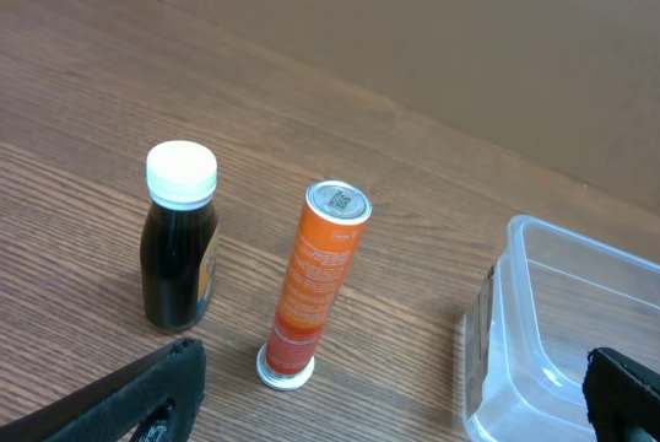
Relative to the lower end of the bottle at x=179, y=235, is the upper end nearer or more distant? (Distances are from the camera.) nearer
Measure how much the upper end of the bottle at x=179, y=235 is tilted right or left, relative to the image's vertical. right by 2°
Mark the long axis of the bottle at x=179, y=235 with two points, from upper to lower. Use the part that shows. x=183, y=140 and x=175, y=332
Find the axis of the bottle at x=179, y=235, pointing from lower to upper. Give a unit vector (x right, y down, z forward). (0.23, -0.78, -0.58)
